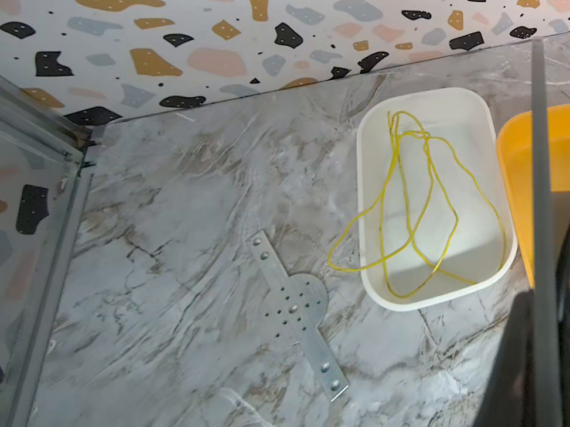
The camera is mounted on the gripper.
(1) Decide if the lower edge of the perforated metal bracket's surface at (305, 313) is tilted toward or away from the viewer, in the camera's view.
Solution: Toward.
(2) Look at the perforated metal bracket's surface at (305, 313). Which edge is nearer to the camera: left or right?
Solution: The right edge.
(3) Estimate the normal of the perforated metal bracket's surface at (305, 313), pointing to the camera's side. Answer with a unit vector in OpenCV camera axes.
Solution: x=-0.39, y=-0.35, z=-0.85
